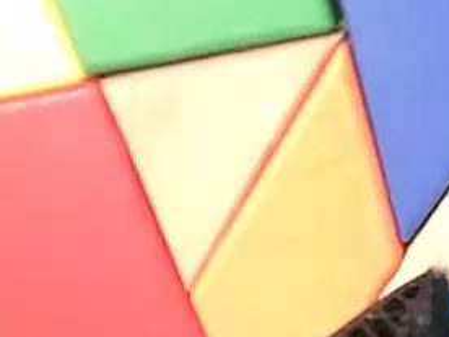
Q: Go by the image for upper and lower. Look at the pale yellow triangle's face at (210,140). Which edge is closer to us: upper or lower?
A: the upper edge
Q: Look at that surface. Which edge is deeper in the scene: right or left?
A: the left edge
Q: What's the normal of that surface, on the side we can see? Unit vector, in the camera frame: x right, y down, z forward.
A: [-0.34, 0.31, -0.89]
